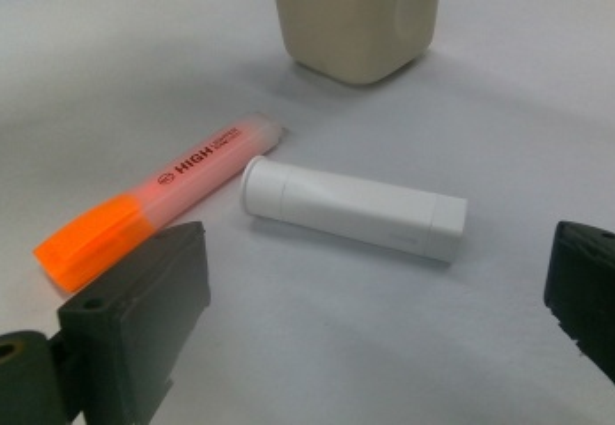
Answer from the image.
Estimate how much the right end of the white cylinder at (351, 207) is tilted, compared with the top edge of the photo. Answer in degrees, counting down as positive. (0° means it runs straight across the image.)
13
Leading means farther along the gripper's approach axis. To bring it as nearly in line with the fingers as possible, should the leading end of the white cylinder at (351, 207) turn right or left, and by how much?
turn it right by 75°
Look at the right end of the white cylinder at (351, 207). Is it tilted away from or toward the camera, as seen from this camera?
toward
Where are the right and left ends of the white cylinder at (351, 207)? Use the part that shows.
(463, 234) and (241, 181)
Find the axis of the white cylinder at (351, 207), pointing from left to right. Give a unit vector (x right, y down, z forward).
x=0.93, y=0.23, z=-0.28
